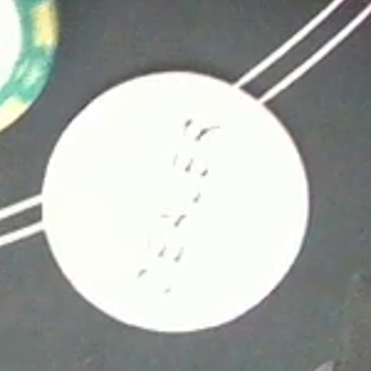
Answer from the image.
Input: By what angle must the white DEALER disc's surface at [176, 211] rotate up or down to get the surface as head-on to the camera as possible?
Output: turn it up by 14°
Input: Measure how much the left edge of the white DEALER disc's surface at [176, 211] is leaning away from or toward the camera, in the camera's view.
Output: toward by 1°
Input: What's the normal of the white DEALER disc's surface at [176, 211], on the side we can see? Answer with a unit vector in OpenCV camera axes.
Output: (0.02, 0.21, -0.98)
